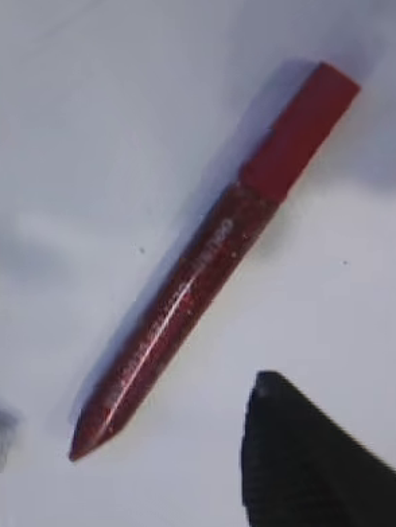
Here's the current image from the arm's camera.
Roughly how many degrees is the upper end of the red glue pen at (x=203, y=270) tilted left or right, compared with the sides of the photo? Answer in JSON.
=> {"direction": "right", "degrees": 35}
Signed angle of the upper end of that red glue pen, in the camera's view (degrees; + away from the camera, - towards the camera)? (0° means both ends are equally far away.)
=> -24
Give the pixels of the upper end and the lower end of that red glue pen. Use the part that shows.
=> (x=342, y=73) and (x=71, y=459)
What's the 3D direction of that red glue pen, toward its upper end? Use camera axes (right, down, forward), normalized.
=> (0.53, -0.77, -0.36)
